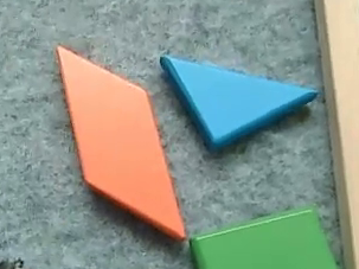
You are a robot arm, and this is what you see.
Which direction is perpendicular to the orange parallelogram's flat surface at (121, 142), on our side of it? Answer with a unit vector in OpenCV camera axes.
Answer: [0.06, -0.35, -0.93]
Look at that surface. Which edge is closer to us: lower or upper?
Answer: the lower edge
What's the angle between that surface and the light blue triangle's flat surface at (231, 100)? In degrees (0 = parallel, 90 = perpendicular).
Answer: 1°
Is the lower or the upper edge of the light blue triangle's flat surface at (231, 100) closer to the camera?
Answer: the lower edge
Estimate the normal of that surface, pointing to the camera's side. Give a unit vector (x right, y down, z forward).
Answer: [0.06, -0.34, -0.94]
